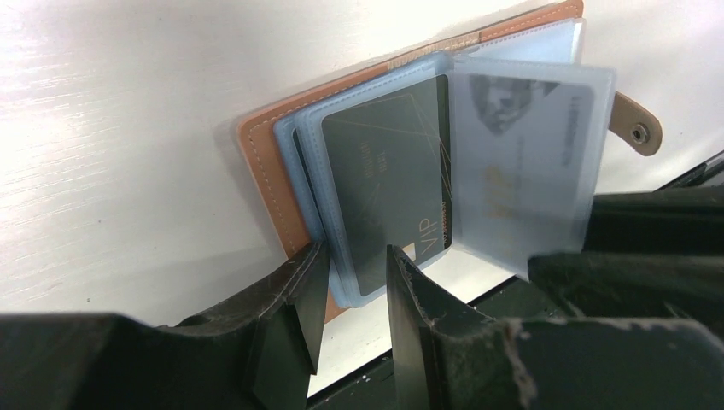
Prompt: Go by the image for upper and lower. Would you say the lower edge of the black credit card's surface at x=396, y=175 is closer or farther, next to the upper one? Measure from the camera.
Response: Farther.

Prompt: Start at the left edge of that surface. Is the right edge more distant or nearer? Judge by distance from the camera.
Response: More distant.

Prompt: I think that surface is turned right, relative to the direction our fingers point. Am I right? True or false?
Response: True.

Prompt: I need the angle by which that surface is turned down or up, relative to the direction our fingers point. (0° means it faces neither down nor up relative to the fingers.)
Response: 22 deg up.

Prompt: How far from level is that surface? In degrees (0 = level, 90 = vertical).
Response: 0 deg.

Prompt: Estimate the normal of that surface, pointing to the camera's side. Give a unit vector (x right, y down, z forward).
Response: (0.49, 0.41, -0.77)

